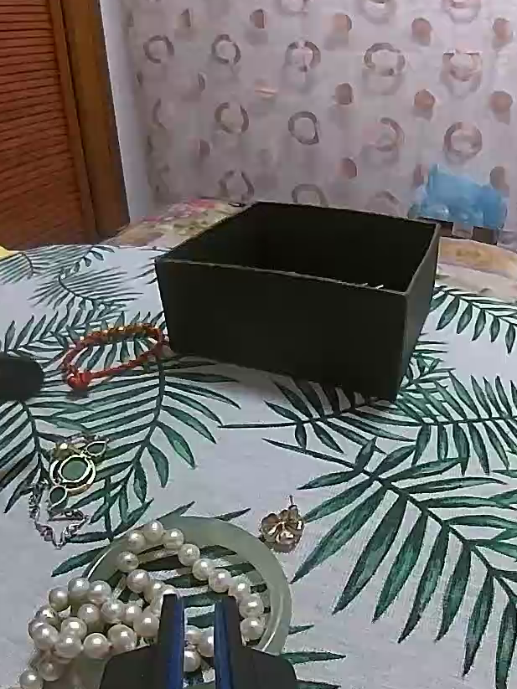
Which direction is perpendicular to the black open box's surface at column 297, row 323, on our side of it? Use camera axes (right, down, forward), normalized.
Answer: (-0.41, 0.48, -0.77)
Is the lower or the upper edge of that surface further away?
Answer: The lower edge
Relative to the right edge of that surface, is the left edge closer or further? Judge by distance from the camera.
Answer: Further
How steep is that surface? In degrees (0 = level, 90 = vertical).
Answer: 89 degrees
